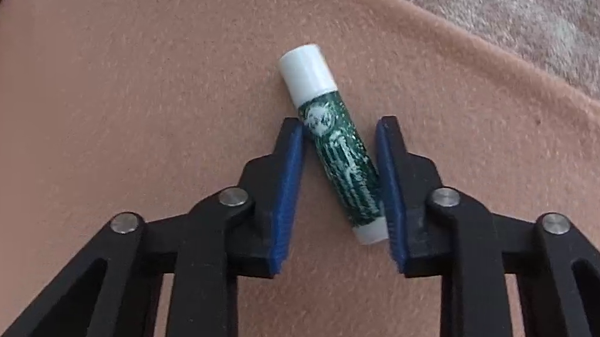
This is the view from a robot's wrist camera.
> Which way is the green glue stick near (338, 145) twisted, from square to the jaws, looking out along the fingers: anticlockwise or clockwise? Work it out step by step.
Ends: upper (297, 48); lower (381, 241)
Axis, lower to upper (right, down, forward): x=-0.38, y=-0.93, z=0.02
Fingers: x=0.09, y=-0.58, z=0.81
Result: Anticlockwise.
